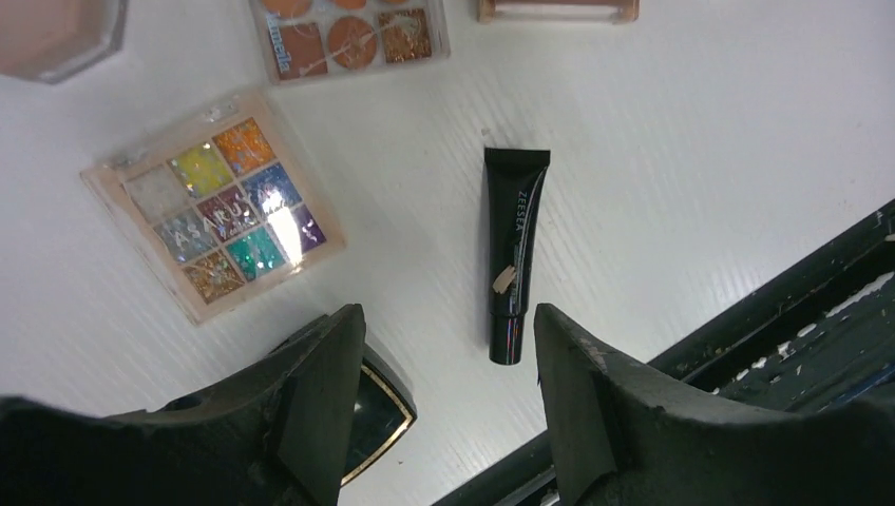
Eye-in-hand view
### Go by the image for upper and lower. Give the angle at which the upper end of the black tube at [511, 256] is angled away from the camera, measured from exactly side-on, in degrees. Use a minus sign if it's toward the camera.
-17

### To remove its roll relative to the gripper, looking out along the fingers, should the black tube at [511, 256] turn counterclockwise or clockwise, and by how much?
turn it 2 deg counterclockwise

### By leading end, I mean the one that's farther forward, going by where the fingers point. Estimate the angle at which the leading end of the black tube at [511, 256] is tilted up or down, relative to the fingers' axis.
55 deg up

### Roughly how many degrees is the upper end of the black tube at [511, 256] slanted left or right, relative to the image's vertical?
4 deg right

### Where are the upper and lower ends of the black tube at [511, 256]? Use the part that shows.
[517, 149] and [504, 363]

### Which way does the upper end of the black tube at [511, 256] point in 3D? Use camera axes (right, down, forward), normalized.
[0.02, -0.96, -0.27]

